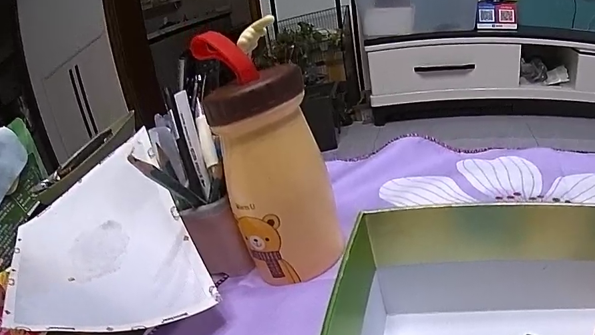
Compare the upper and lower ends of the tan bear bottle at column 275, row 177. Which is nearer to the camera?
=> upper
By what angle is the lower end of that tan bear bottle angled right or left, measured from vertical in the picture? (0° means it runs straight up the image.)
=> 16° right
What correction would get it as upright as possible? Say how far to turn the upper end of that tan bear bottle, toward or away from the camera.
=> turn it 5° toward the camera
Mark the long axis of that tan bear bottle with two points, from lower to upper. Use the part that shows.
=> column 308, row 279 and column 250, row 74
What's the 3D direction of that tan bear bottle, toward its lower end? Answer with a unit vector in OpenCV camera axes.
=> (0.27, 0.92, 0.29)
